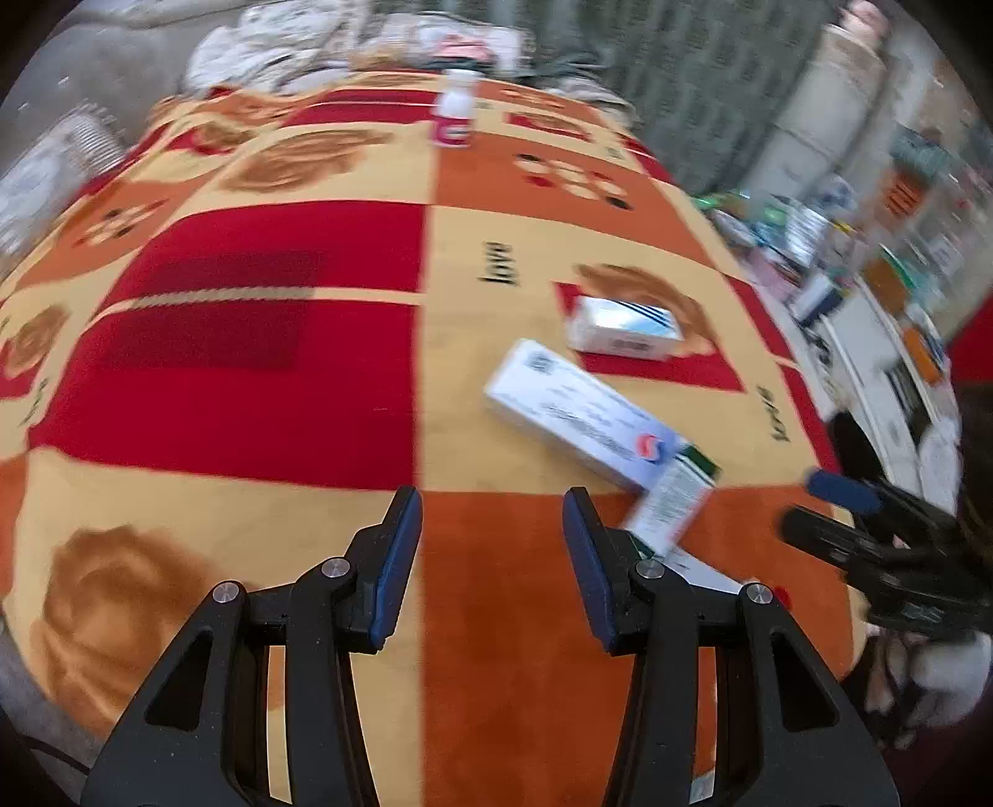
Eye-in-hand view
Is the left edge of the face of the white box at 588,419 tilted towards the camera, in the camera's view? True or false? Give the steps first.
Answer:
Normal (right, down, forward): [0.19, -0.48, -0.86]
Result: true
